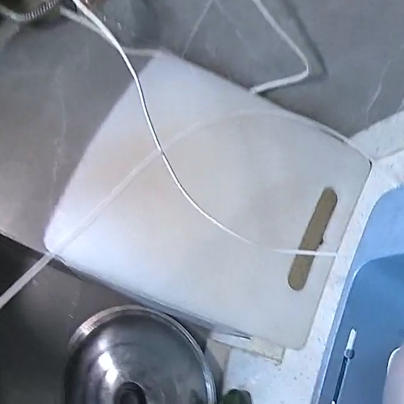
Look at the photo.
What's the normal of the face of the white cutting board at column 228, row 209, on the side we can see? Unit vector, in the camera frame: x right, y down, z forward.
(0.08, -0.29, -0.95)
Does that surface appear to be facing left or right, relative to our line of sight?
right
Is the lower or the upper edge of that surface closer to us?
lower
